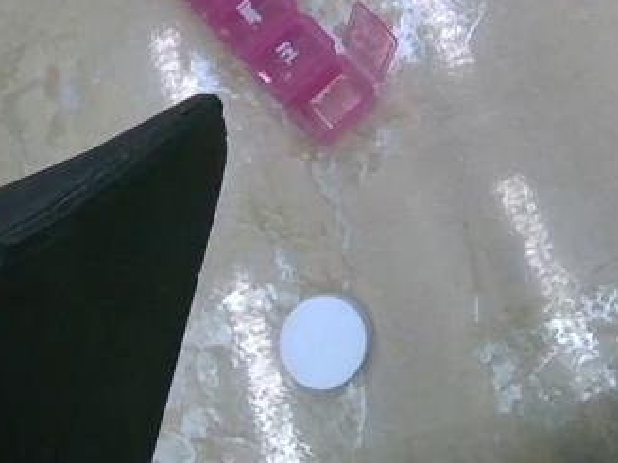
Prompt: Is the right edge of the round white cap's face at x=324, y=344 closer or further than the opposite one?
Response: closer

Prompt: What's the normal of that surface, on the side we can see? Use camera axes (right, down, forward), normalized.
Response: x=-0.19, y=-0.10, z=-0.98

